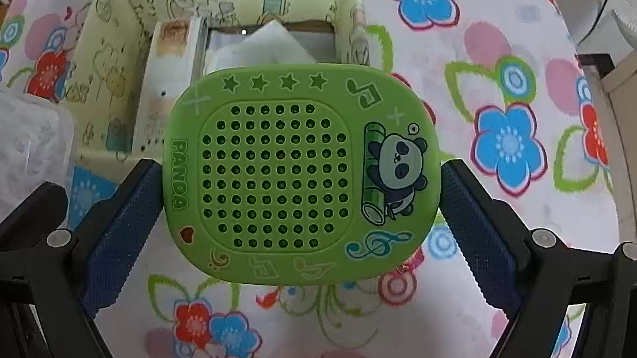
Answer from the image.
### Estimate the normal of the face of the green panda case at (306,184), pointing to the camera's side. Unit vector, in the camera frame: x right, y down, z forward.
[0.03, 0.04, -1.00]

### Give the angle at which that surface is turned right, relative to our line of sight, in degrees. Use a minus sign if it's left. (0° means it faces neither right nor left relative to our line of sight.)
0

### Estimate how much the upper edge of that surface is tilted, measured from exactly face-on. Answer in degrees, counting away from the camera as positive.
-3

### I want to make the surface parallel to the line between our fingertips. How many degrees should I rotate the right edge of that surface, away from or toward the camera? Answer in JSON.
{"turn": "away", "degrees": 1}

